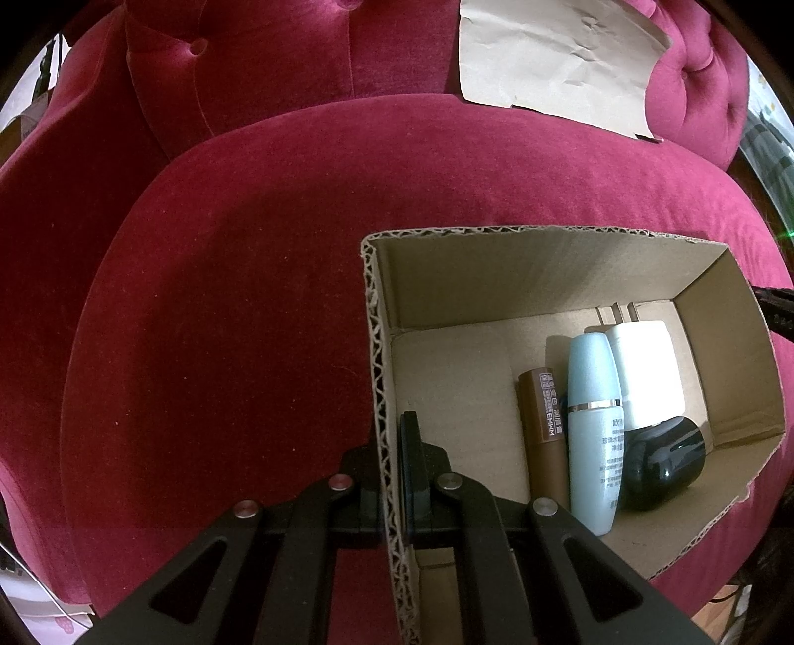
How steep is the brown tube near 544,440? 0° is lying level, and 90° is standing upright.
3 degrees.
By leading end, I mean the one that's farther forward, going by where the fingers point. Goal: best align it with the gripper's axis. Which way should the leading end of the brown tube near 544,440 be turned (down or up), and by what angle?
Turn it down by 55 degrees.
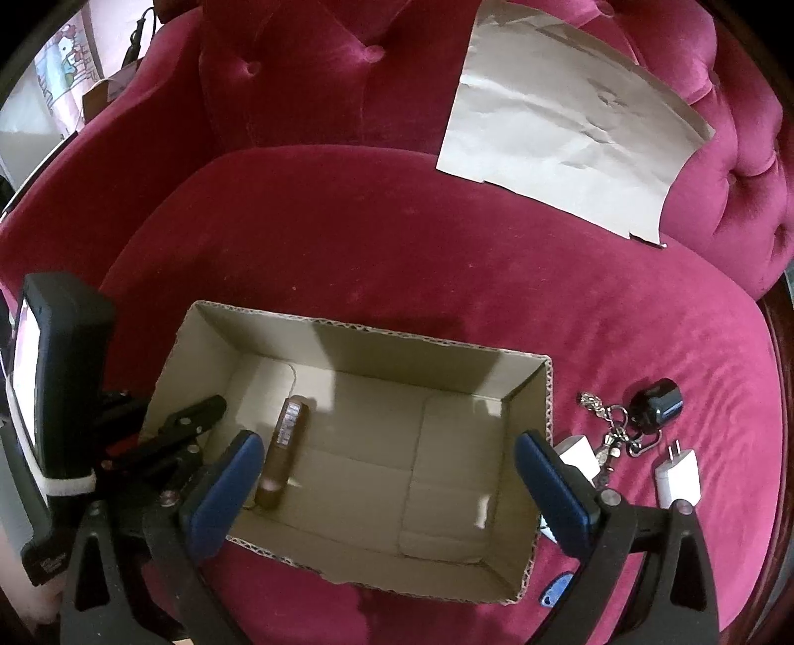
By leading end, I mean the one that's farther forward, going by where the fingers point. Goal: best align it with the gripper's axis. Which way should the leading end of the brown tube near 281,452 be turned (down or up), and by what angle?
Turn it down by 52 degrees.
